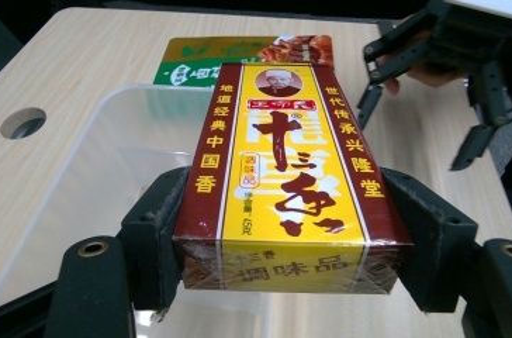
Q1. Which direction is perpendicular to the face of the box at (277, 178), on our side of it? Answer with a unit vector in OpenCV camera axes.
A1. x=0.03, y=-0.75, z=-0.66

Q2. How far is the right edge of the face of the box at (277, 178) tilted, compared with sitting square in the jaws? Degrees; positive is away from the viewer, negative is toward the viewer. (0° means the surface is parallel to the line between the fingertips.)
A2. 2

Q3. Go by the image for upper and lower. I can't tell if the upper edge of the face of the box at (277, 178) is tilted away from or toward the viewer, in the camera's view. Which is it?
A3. Away from the viewer.

